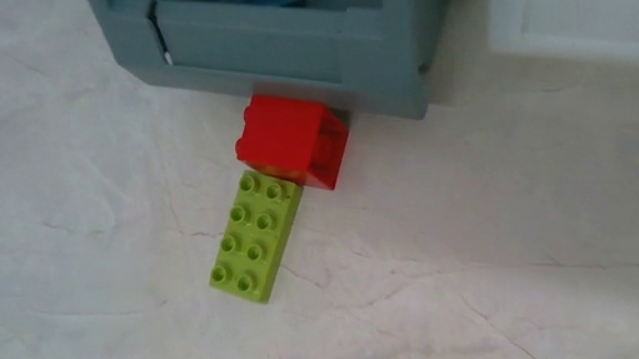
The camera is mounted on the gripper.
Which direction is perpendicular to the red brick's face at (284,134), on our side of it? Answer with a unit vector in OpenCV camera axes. [-0.43, -0.26, -0.86]
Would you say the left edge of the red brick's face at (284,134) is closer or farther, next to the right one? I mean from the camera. farther
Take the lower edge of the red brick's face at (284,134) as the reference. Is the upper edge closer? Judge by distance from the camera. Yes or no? no
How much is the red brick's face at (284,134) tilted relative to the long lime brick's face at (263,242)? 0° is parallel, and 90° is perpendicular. 2°
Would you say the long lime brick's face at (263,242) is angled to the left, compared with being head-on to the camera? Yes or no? yes
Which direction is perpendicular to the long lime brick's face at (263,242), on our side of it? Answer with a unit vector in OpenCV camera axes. [-0.42, -0.30, -0.86]
